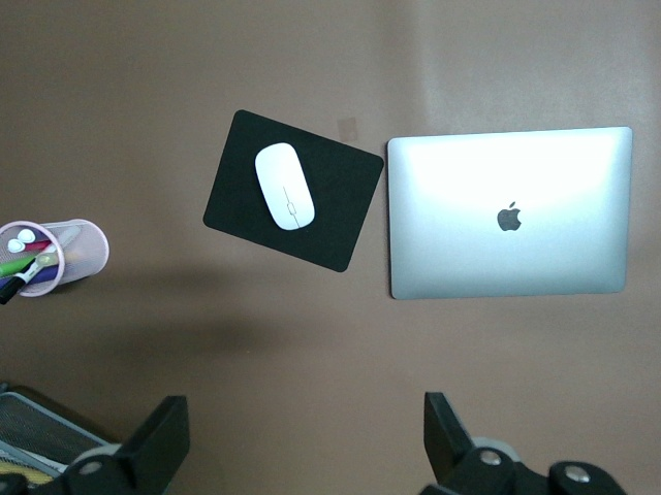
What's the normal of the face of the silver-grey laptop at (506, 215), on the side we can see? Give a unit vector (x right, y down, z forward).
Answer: (-0.06, 0.12, -0.99)
